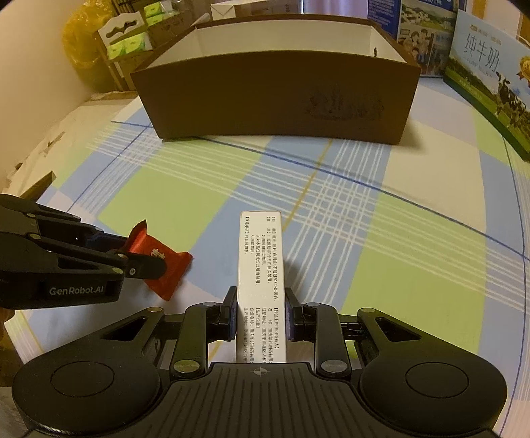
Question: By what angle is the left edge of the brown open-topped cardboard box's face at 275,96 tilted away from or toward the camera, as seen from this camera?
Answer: 7° away from the camera

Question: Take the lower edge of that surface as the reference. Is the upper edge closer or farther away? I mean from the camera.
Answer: closer

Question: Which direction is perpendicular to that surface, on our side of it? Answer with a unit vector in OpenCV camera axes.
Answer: x=-0.13, y=0.84, z=-0.52

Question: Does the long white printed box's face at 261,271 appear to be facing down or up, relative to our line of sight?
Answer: up

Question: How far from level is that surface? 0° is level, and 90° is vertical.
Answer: 6°

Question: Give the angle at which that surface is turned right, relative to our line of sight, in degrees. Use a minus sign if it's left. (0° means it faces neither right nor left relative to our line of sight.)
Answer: -1

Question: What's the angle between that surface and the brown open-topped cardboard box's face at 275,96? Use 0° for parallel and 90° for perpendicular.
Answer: 90°

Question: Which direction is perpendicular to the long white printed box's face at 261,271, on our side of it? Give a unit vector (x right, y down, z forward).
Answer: x=0.00, y=-0.52, z=-0.85

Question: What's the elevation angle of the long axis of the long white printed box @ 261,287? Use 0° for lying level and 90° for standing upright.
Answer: 3°

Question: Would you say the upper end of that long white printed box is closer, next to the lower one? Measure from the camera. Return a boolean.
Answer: false

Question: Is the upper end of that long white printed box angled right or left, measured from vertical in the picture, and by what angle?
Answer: 1° left

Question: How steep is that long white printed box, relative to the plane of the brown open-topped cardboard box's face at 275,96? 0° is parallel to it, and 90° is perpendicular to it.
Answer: 81°

